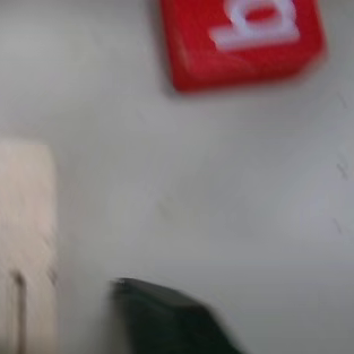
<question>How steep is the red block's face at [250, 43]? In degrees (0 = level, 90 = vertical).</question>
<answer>3°</answer>
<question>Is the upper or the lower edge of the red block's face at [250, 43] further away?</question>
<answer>the upper edge</answer>
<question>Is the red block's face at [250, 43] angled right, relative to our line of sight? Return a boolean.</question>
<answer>true</answer>
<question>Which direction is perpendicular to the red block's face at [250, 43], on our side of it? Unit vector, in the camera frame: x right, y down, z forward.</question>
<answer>x=0.24, y=-0.32, z=-0.92</answer>
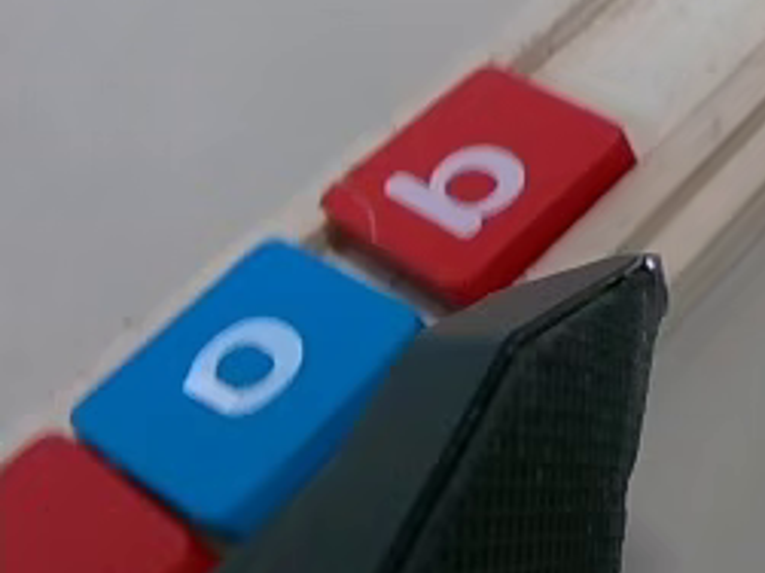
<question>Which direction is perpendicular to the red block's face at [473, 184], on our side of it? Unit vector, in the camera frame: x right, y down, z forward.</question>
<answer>x=-0.41, y=-0.58, z=-0.70</answer>
